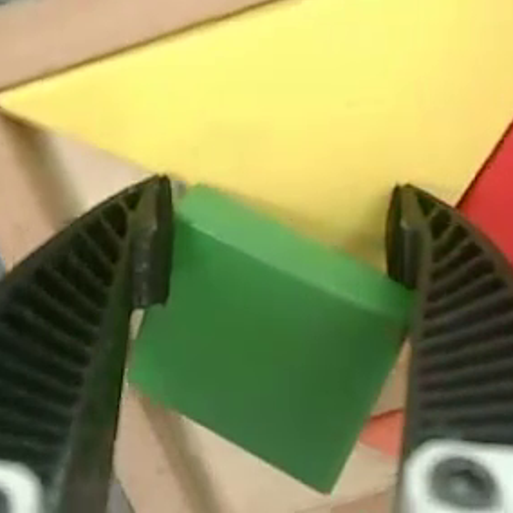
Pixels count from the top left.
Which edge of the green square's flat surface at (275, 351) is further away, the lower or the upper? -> lower
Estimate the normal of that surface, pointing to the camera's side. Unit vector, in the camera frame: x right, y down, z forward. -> (-0.24, 0.51, -0.83)
